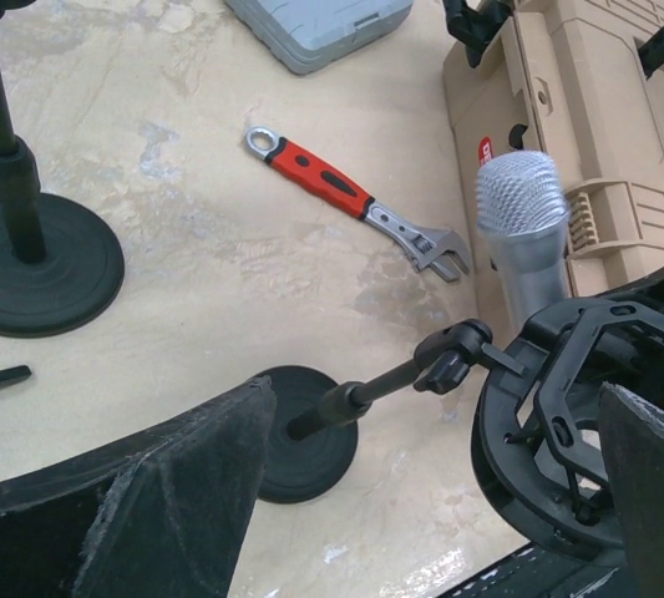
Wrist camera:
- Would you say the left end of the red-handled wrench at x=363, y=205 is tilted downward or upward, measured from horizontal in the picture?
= Up
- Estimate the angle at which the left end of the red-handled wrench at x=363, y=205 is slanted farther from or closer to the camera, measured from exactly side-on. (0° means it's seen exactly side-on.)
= 6° closer
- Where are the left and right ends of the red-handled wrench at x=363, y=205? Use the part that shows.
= x=247, y=132 and x=468, y=272
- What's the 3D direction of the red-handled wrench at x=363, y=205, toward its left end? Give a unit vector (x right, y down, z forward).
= [-0.86, -0.49, -0.13]
